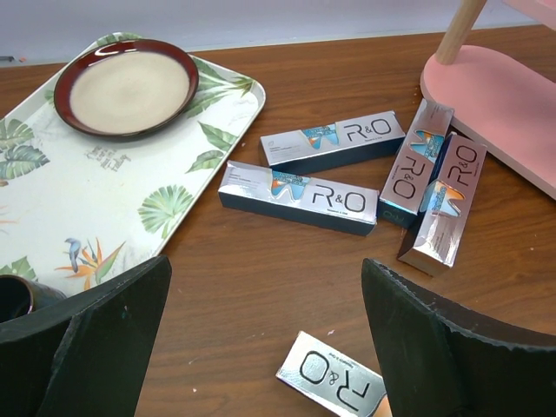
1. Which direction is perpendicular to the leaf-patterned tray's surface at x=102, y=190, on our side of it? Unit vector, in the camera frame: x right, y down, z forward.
(0.02, -0.47, -0.88)
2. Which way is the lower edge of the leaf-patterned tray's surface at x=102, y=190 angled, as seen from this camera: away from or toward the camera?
Toward.
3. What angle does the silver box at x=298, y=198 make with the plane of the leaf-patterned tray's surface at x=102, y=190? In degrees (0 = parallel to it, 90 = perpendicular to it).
1 deg.
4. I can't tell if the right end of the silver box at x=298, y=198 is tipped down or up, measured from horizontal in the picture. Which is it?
Down.
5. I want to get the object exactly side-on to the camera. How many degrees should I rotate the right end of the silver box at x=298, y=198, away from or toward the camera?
Turn it away from the camera by 3 deg.
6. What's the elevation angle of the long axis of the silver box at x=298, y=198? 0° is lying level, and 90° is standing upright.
0 deg.
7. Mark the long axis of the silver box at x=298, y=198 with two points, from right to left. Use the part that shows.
x=377, y=217 and x=220, y=179
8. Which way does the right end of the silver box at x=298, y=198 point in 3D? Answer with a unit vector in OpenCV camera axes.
(0.97, 0.24, -0.09)
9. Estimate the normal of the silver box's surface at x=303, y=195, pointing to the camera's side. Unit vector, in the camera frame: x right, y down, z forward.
(0.02, -0.45, -0.89)
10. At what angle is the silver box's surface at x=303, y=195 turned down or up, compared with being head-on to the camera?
Up by 29 deg.
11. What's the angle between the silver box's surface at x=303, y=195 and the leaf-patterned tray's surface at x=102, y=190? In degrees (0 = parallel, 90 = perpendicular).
1 deg.
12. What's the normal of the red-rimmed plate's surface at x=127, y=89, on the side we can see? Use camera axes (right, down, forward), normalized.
(0.03, -0.46, -0.89)
